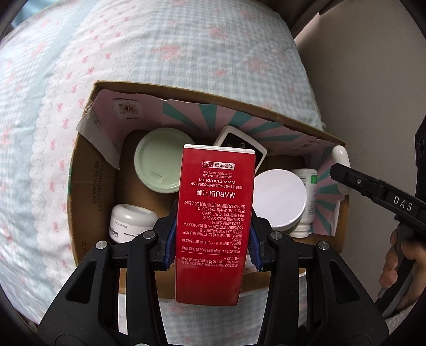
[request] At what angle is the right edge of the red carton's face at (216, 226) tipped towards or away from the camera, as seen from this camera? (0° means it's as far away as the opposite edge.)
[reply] 5 deg away
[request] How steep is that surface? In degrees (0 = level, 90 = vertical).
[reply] 14 deg
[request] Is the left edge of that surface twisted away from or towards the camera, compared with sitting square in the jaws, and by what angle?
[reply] 3 deg towards
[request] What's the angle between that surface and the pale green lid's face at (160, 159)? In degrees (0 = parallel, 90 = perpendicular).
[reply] 14 deg
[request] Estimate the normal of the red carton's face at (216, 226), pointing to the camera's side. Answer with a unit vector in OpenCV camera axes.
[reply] (0.06, -0.05, -1.00)
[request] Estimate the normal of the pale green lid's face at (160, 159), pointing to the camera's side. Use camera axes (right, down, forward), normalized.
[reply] (0.30, -0.05, -0.95)
